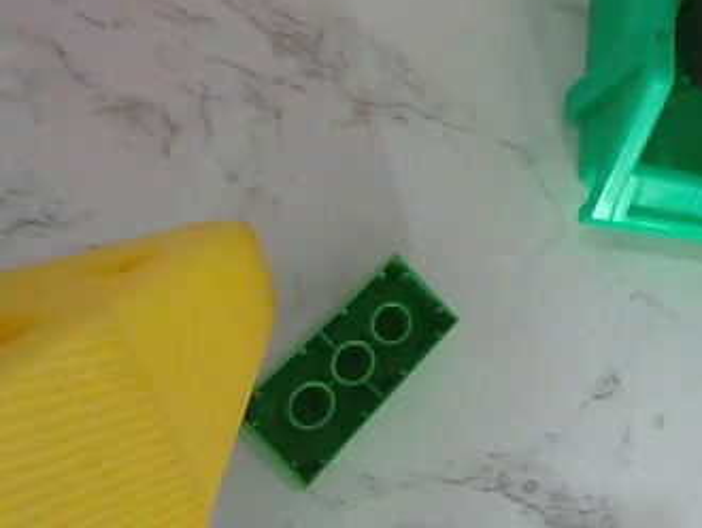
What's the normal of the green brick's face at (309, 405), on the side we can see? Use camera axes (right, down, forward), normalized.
(0.25, -0.25, -0.93)
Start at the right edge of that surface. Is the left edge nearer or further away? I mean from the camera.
nearer
